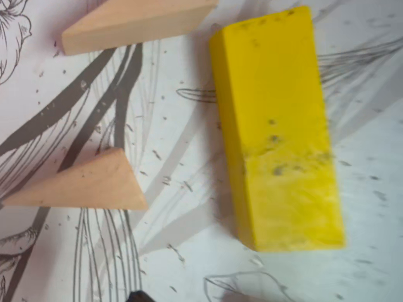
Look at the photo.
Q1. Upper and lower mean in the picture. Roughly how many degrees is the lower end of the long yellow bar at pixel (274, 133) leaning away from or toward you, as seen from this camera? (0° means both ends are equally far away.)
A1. 2 deg away

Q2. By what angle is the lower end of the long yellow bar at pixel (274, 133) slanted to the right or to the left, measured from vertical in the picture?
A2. 9 deg right

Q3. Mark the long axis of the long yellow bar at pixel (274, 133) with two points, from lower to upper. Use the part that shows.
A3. (292, 254) and (256, 15)

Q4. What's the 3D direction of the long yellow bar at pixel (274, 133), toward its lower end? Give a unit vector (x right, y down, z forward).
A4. [0.13, 0.99, 0.05]

